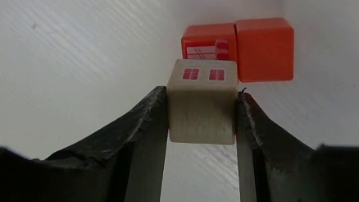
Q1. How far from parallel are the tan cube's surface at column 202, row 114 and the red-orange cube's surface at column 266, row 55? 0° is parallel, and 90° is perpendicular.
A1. 2°.

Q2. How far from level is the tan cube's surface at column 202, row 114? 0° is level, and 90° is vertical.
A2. 1°.

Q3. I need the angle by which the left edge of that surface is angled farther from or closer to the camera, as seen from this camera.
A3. 4° farther.

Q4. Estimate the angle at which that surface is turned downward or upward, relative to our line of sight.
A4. 29° down.

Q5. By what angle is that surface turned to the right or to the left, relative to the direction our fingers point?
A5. 1° left.

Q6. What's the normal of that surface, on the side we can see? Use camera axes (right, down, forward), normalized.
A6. (-0.13, 0.44, -0.89)

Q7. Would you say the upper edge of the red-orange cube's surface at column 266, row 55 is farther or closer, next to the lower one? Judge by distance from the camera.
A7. Closer.

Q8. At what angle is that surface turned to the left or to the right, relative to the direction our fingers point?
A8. 0°.

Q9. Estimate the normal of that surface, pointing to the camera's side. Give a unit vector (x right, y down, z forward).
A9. (-0.11, 0.41, -0.91)

